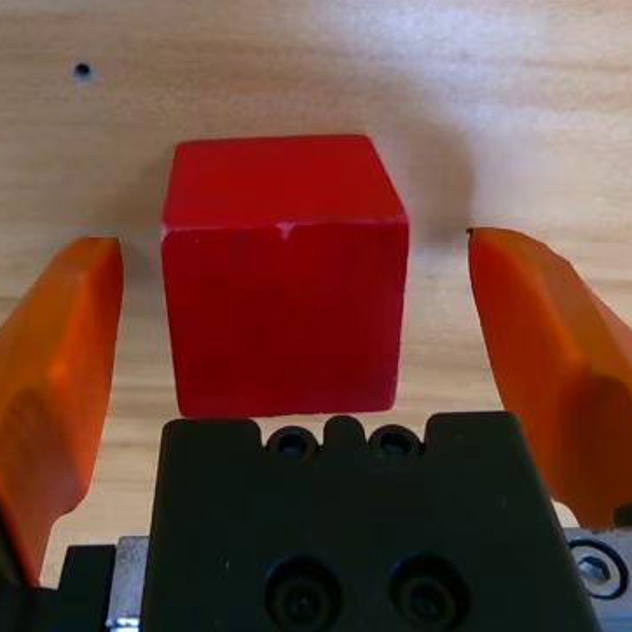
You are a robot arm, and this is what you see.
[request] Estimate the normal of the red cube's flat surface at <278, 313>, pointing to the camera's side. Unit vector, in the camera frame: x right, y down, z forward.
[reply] x=0.10, y=0.53, z=-0.84
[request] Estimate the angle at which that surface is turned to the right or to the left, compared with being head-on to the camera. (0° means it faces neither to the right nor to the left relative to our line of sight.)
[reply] right by 3°
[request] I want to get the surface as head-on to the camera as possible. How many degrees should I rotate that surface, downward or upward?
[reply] turn it up by 32°
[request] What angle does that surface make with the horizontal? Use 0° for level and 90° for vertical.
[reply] 2°
